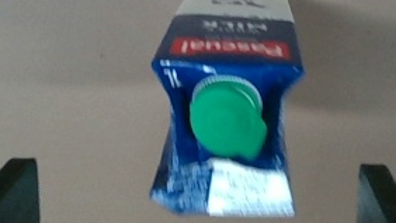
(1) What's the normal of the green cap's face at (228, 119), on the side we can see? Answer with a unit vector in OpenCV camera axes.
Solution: x=-0.13, y=0.35, z=-0.93
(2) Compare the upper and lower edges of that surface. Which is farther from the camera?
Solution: the lower edge
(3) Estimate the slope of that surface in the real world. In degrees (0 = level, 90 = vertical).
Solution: 4°
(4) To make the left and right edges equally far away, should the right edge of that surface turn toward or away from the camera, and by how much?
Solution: turn it 5° away from the camera
